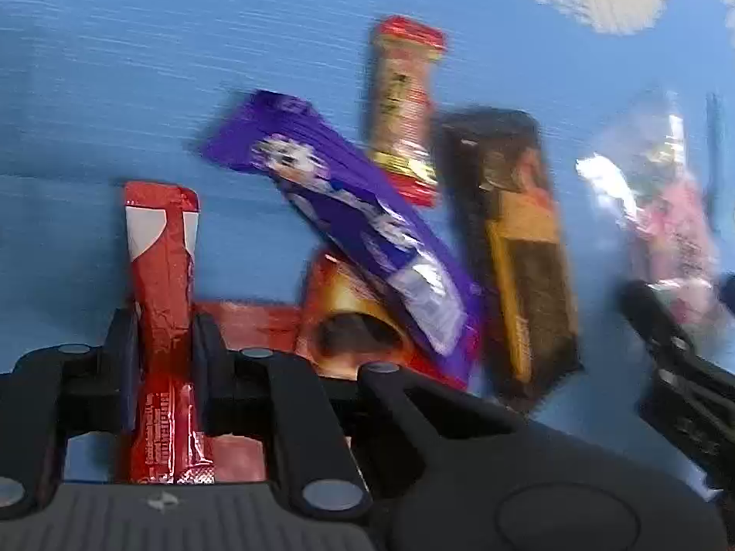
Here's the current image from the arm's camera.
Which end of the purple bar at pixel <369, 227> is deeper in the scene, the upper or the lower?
the lower end

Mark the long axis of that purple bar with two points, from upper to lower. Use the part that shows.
<245, 92> and <486, 366>

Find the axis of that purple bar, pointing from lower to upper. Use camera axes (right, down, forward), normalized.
[-0.64, -0.71, -0.27]

